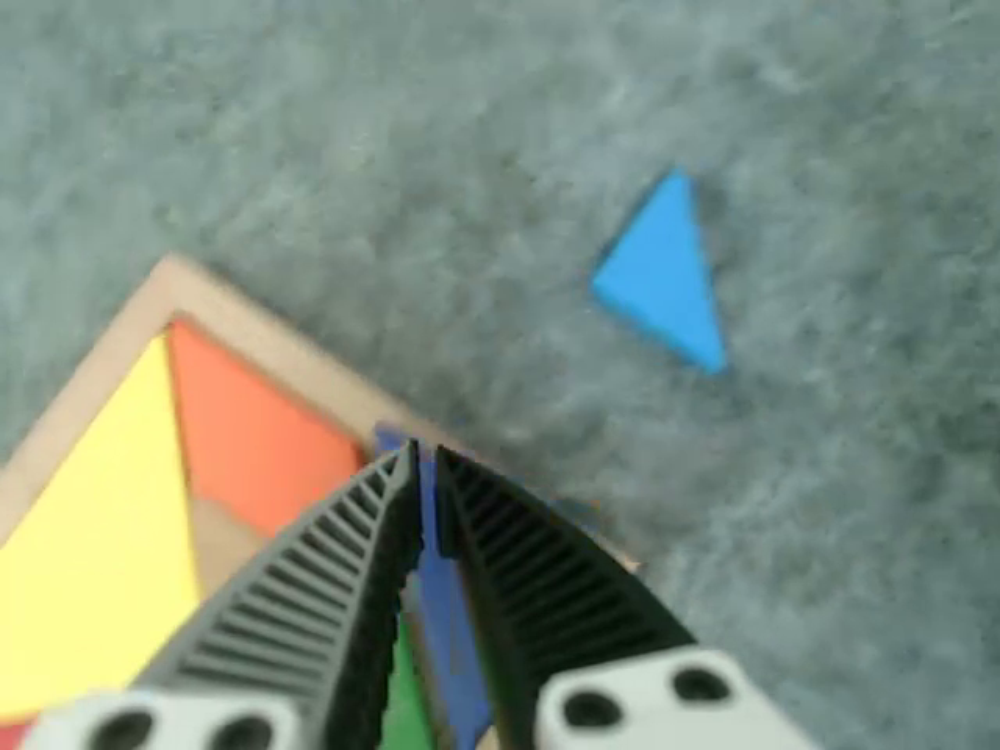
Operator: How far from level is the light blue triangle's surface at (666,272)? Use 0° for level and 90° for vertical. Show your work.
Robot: Normal (right, down, forward): x=-0.10, y=-0.15, z=-0.98
Up: x=0.04, y=-0.03, z=-1.00
Result: 10 degrees
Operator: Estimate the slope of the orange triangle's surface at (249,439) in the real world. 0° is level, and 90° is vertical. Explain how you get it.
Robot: Normal (right, down, forward): x=0.04, y=-0.10, z=-0.99
Up: x=0.04, y=-0.03, z=-1.00
Result: 4 degrees
